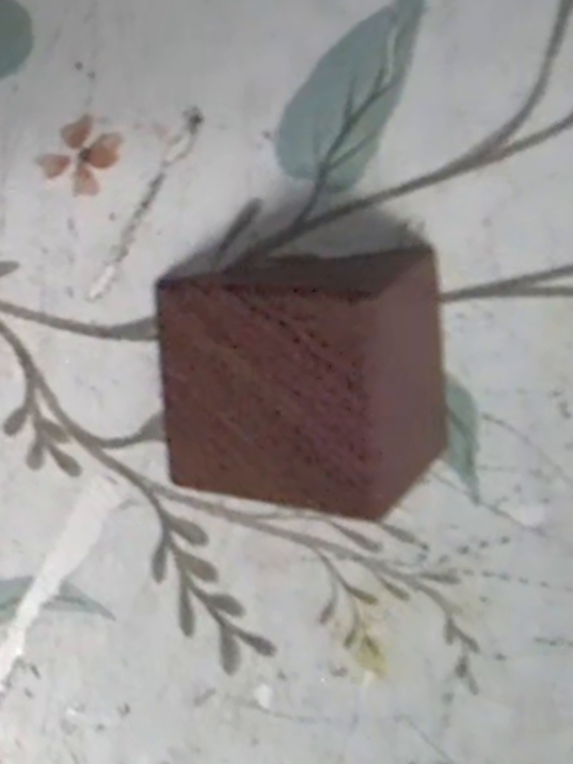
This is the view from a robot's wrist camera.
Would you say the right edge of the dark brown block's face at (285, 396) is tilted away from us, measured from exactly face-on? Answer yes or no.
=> No.
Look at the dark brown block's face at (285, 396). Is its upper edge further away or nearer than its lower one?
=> Nearer.
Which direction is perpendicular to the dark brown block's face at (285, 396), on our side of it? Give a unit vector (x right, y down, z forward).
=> x=-0.36, y=0.28, z=-0.89
